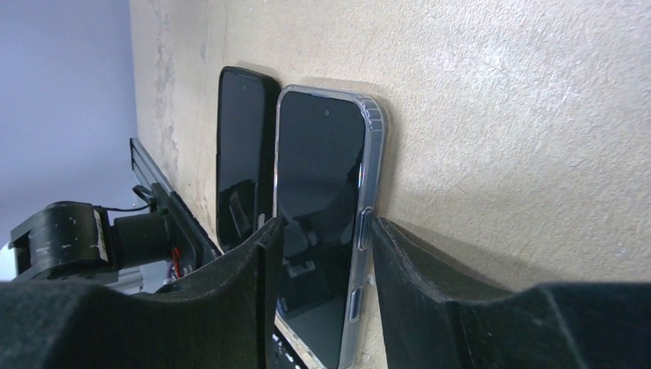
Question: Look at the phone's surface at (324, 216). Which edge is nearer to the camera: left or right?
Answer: right

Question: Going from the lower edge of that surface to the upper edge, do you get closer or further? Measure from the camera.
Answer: closer

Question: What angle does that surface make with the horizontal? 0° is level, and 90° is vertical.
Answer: 1 degree

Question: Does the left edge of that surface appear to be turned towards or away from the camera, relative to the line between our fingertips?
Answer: away

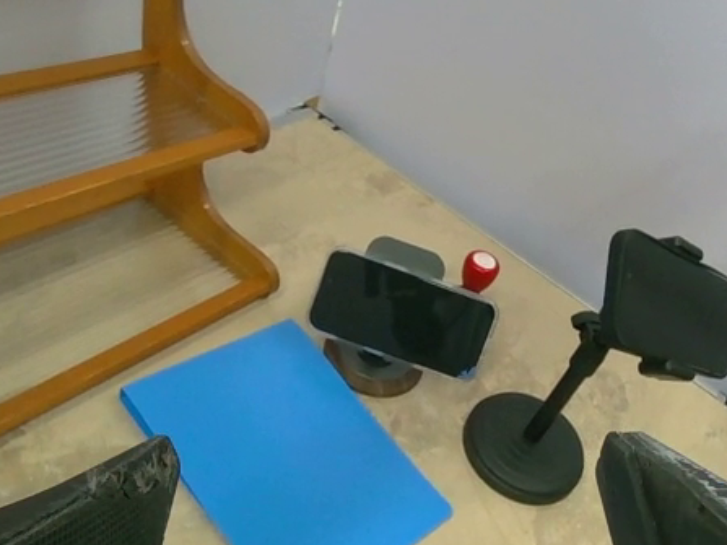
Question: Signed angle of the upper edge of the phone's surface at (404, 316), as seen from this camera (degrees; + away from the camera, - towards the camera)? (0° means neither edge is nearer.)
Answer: -7

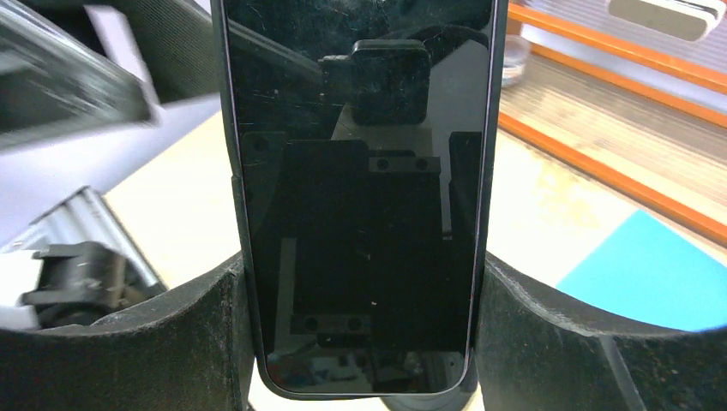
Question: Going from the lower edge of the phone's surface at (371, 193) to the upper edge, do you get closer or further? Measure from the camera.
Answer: closer

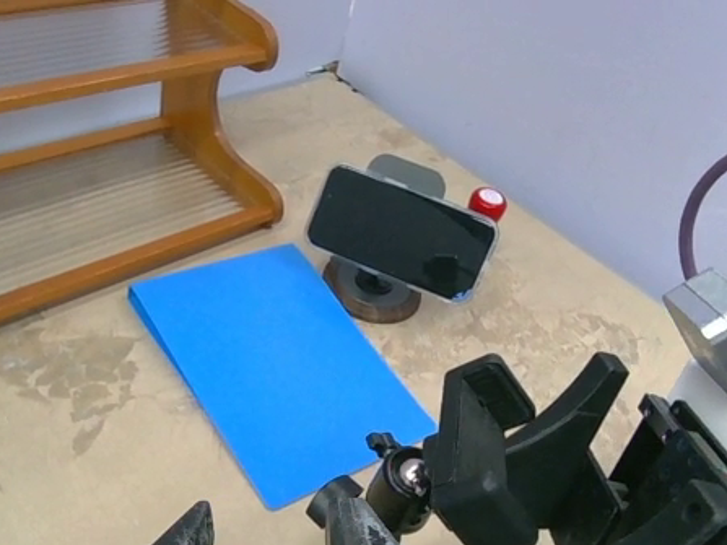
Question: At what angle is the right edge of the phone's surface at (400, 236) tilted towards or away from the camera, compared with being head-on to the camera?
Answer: towards by 3 degrees

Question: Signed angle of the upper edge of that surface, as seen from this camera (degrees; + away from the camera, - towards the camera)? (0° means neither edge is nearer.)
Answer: -2

